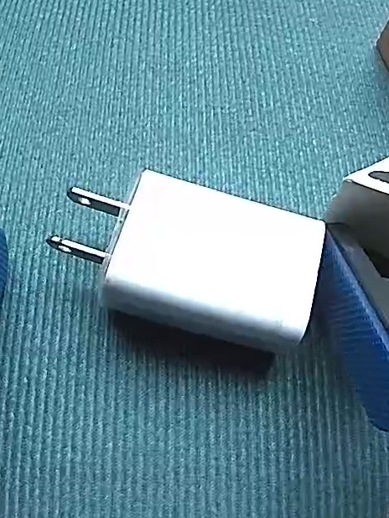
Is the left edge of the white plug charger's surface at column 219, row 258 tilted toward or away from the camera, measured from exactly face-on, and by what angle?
toward by 11°
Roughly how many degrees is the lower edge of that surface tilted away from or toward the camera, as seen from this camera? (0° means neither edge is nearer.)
toward by 18°
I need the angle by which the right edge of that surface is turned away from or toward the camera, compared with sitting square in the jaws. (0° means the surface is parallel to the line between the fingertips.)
away by 3°
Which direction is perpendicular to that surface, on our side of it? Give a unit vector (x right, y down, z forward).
(0.13, -0.30, -0.94)
